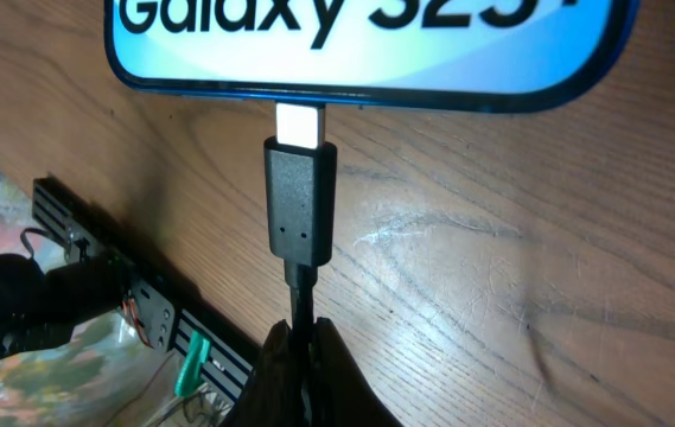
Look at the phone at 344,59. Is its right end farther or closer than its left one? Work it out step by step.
Ends: right 620,61; left 107,58
Axis, left to right (right, down, forward): (0.95, 0.16, -0.27)
Result: closer
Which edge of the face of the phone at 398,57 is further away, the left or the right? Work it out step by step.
Normal (right, down, forward): (-0.31, 0.24, -0.92)
Result: the left edge
